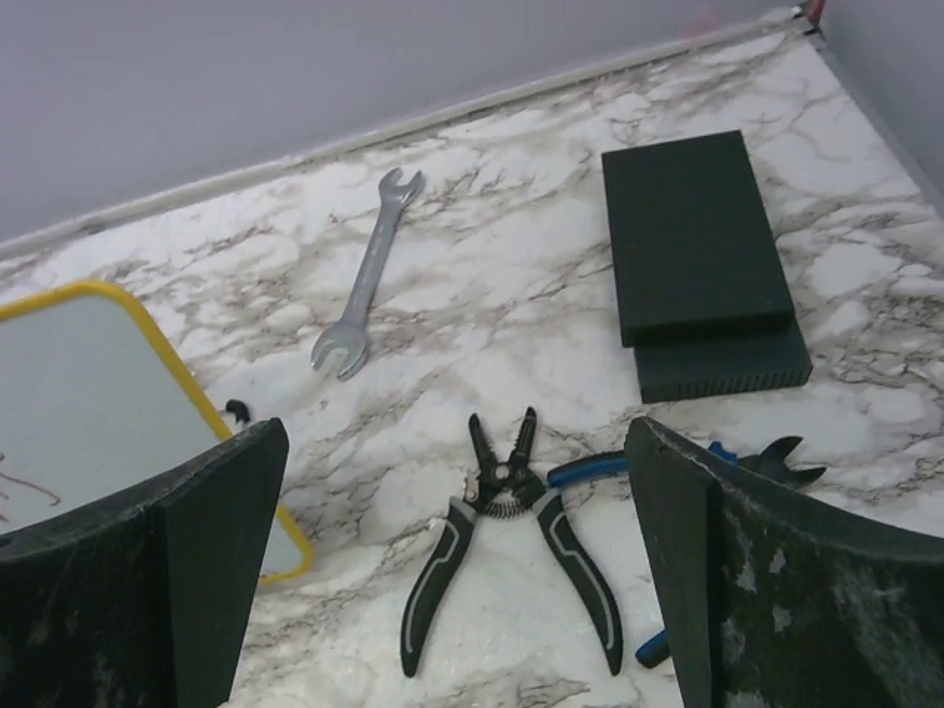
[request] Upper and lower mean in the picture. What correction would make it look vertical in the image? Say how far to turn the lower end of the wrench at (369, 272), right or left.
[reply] Turn it right by 19°.
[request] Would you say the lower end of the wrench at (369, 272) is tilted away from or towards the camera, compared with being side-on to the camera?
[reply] Towards.
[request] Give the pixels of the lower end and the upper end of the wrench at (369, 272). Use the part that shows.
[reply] (334, 376) and (406, 165)
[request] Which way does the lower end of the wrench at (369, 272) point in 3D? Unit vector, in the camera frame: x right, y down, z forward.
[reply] (-0.18, 0.86, -0.48)
